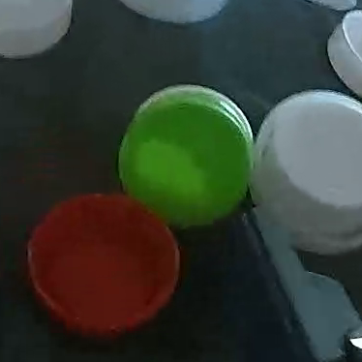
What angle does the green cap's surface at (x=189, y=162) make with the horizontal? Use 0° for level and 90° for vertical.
34°.
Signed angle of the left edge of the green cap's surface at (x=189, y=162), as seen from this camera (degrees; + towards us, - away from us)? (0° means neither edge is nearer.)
6
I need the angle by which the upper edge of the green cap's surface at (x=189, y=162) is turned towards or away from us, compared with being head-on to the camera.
Towards us by 3°.
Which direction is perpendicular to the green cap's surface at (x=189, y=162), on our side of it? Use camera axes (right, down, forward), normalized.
(0.09, 0.08, -0.99)
